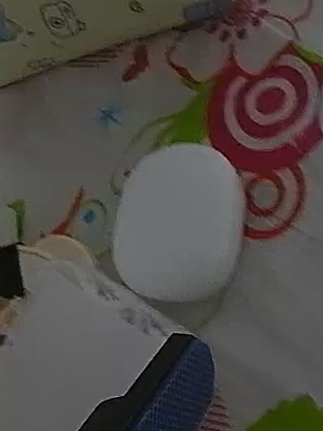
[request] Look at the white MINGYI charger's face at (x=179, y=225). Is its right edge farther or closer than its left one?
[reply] closer
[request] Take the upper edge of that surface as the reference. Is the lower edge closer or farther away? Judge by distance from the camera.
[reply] closer
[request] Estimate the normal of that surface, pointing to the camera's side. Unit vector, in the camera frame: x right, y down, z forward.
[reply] [-0.49, -0.31, -0.81]
